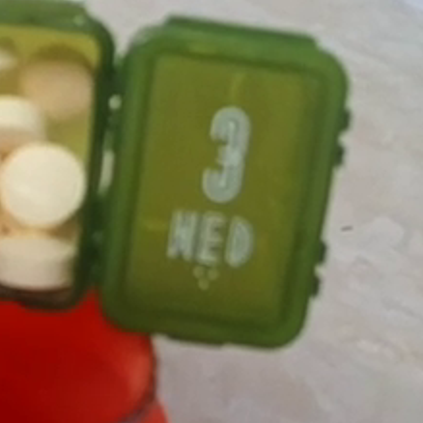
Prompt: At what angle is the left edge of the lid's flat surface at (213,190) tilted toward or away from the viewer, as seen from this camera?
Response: Toward by 3°.

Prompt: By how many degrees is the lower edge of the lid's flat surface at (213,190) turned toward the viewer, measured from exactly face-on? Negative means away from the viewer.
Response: -6

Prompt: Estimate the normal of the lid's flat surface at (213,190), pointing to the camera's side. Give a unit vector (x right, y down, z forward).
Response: [0.05, 0.12, -0.99]

